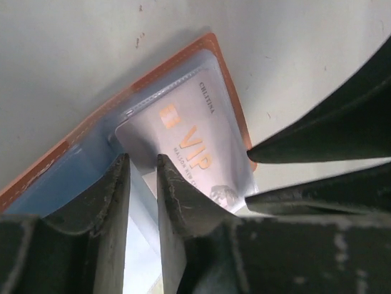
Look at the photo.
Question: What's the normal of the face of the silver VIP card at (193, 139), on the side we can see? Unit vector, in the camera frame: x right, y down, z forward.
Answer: (0.55, 0.33, -0.77)

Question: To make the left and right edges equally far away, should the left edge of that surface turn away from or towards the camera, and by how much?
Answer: Turn it away from the camera by 35°.

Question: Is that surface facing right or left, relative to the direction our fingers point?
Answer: Right.

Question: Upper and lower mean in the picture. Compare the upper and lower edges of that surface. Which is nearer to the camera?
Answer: The upper edge.

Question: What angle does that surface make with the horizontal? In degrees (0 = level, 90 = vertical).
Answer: 9°.

